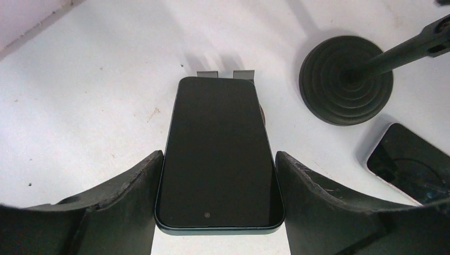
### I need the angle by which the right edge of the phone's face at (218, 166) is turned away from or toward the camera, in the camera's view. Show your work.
Normal (right, down, forward): (0.08, -0.72, -0.69)
Result: Away by 4°

